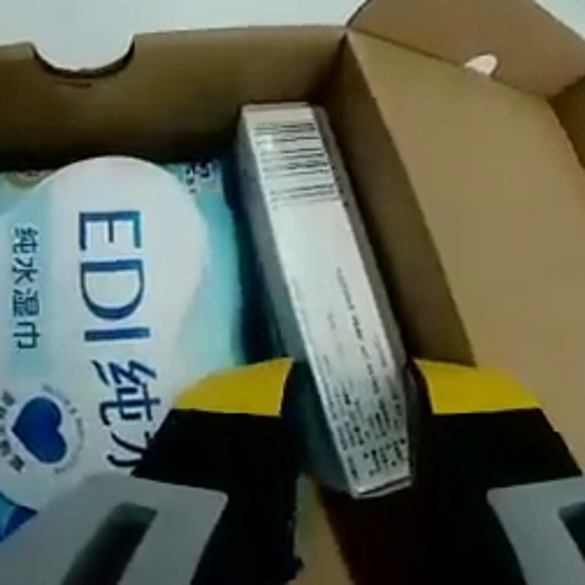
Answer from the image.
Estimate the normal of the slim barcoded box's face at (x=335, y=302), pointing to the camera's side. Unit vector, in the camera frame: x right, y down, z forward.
(0.20, -0.23, -0.95)
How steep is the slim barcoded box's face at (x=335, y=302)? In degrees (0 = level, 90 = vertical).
2 degrees
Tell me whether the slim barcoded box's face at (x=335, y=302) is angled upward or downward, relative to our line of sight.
upward
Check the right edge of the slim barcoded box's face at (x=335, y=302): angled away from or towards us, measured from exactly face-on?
away from us
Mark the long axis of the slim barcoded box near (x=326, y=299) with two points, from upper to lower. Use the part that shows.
(x=282, y=99) and (x=375, y=496)
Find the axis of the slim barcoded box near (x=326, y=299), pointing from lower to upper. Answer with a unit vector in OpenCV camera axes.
(-0.20, -0.96, 0.18)
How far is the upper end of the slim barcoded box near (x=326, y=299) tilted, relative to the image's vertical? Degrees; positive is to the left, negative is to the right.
13
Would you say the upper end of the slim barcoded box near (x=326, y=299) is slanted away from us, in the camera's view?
yes
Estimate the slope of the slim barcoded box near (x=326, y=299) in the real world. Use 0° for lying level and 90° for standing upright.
1 degree
